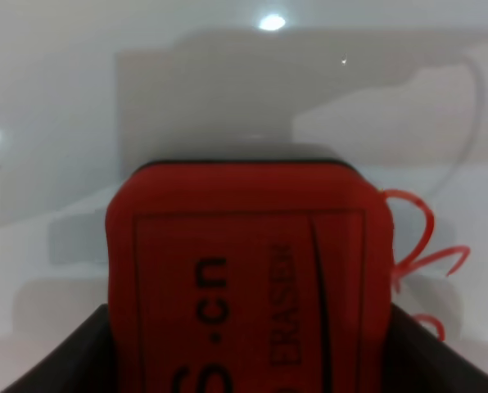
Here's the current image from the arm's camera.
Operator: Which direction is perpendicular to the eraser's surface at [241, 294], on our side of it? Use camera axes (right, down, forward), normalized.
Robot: (0.09, 0.08, -0.99)
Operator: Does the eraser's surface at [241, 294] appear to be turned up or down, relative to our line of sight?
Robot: Down
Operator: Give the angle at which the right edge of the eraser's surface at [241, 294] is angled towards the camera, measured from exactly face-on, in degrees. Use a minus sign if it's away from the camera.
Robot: -5
